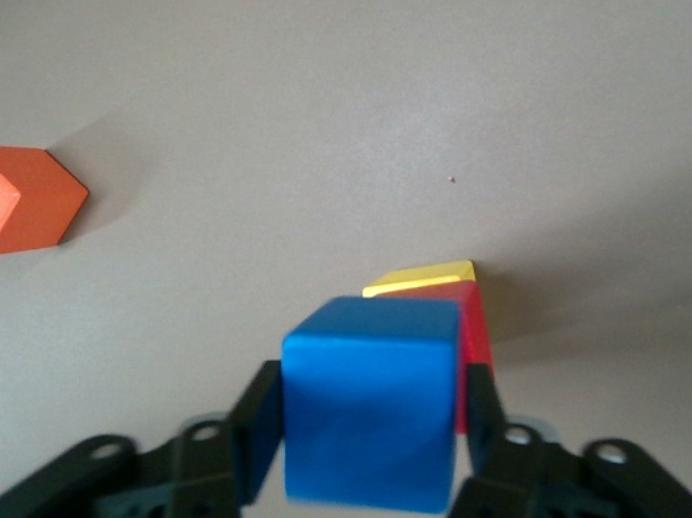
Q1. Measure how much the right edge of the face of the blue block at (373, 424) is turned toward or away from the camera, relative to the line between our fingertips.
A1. 6 deg toward

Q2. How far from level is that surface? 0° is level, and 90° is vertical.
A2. 8 deg

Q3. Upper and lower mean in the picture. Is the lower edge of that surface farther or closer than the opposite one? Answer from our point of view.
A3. farther

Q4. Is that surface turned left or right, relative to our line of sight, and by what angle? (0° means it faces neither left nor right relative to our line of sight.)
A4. 10 deg left

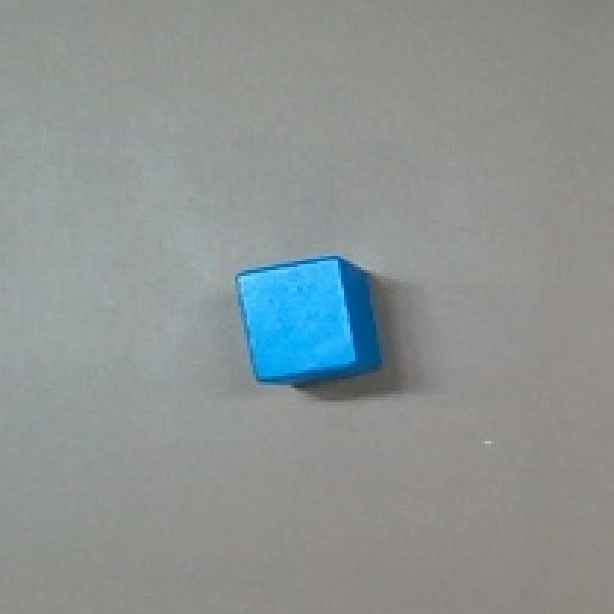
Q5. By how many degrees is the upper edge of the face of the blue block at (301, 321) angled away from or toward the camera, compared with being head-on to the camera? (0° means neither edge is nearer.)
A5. 4 deg away

